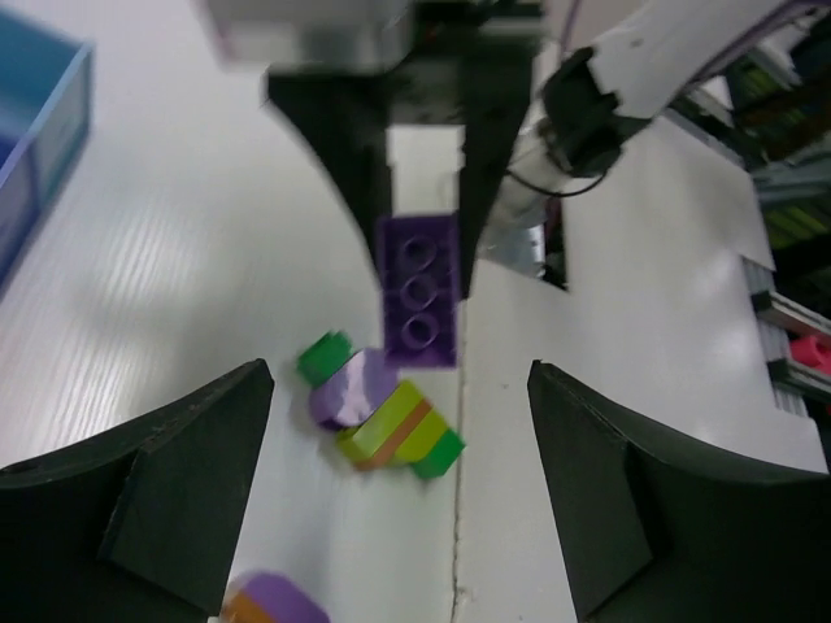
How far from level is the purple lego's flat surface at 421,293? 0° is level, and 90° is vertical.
44 deg
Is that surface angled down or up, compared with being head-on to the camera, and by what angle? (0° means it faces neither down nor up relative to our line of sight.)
down by 1 deg
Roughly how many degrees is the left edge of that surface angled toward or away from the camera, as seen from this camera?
away by 6 deg
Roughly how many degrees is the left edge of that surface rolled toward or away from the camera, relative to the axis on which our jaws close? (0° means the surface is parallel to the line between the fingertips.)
away by 6 deg
